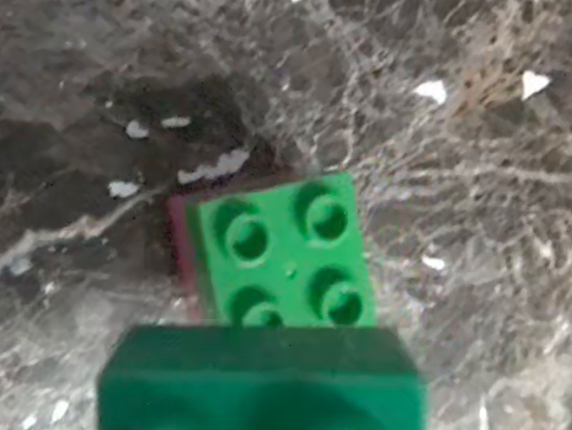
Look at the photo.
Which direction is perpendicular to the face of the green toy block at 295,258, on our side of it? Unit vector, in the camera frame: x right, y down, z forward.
x=0.22, y=0.07, z=-0.97
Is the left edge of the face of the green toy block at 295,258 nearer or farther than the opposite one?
nearer
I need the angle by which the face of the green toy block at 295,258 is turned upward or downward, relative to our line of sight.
7° down
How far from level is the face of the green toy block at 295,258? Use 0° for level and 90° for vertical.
3°
